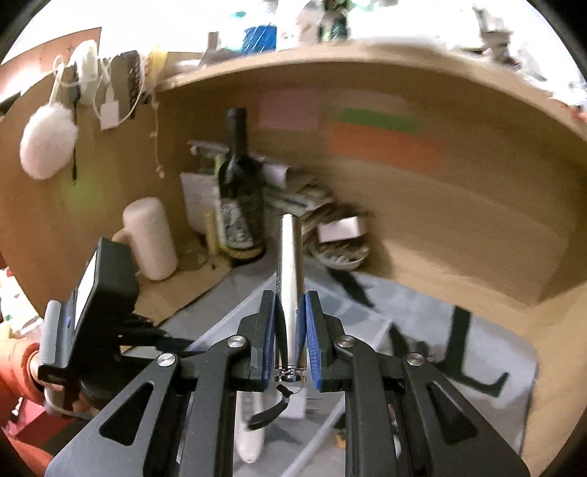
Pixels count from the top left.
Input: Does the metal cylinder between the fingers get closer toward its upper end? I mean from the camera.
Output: no
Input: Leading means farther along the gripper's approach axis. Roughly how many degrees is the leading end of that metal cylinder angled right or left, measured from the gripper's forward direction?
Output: right by 1°
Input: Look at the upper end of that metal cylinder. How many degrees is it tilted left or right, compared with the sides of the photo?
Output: right by 1°
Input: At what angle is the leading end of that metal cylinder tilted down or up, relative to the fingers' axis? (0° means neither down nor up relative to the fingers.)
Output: up by 35°
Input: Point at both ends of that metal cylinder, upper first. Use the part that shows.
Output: (290, 214) and (288, 381)
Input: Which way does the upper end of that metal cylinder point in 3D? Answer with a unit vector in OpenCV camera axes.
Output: x=0.00, y=-0.74, z=0.67
